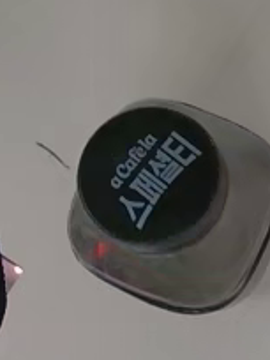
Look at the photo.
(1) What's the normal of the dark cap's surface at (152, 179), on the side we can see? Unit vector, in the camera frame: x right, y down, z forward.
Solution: (-0.20, -0.19, -0.96)
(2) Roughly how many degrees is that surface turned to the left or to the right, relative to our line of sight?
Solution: left by 10°
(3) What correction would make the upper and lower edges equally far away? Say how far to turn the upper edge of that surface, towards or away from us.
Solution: turn it towards us by 11°
